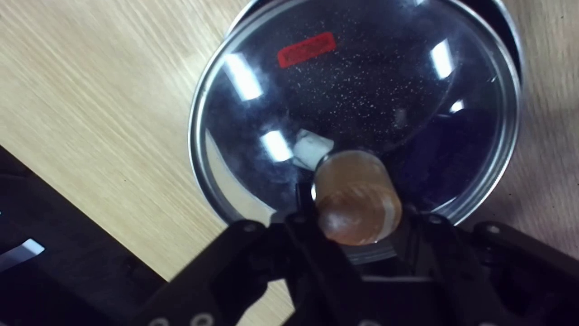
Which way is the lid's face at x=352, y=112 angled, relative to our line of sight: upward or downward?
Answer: downward
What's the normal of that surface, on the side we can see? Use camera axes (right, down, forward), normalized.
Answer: [-0.02, 0.39, -0.92]
